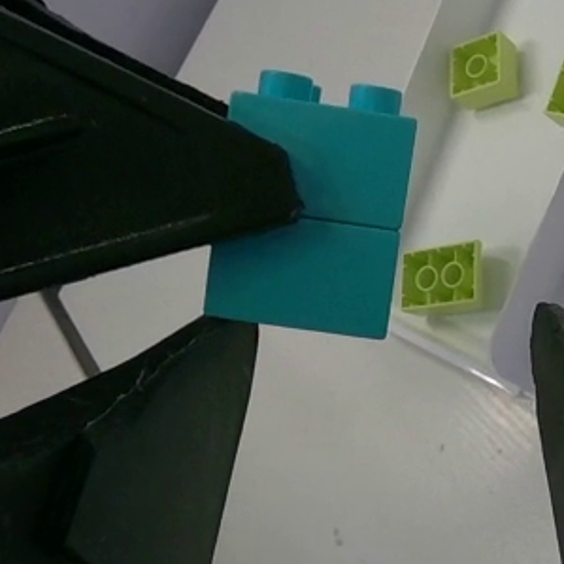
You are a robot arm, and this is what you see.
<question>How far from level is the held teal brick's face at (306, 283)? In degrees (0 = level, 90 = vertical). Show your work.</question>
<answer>Normal (right, down, forward): [-0.12, 0.18, -0.98]
Up: [-0.74, -0.21, -0.64]
Result: 47°</answer>
